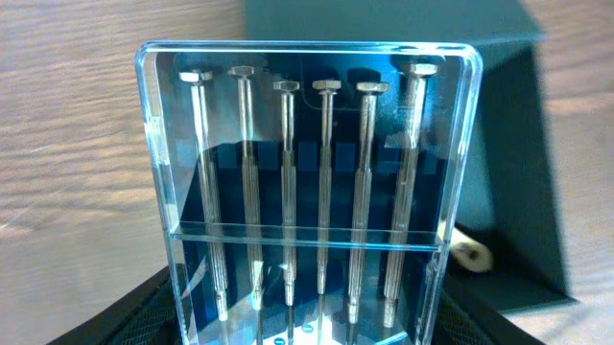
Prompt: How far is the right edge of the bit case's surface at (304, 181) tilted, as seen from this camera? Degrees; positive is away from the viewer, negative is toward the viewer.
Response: -4

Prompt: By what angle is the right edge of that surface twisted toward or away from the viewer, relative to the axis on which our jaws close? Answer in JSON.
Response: {"direction": "toward", "degrees": 3}

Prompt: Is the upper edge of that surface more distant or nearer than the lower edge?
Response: Nearer.

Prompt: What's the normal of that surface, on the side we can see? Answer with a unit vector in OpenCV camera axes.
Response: [-0.06, 0.26, -0.96]

